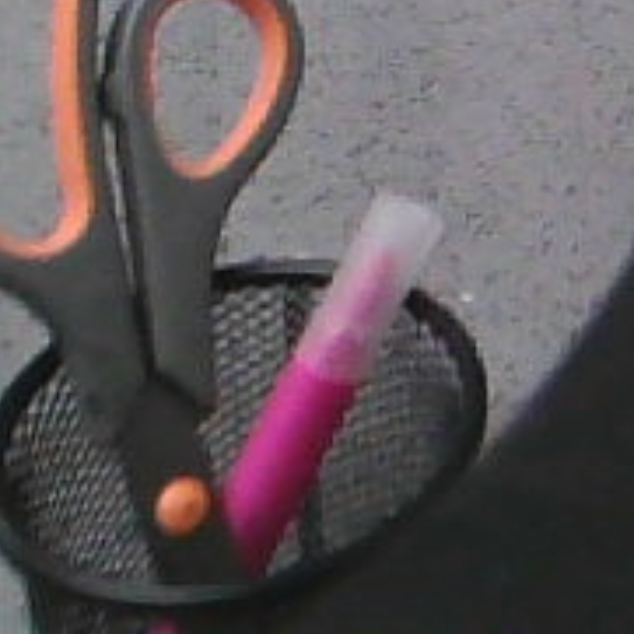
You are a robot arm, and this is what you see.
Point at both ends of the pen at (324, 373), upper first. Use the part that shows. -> (414, 201) and (226, 560)
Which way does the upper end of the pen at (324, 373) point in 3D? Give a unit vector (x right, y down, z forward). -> x=0.44, y=-0.88, z=-0.17
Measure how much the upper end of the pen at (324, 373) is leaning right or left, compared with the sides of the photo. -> 27° right
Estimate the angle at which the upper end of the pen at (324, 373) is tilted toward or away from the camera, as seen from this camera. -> 11° toward the camera
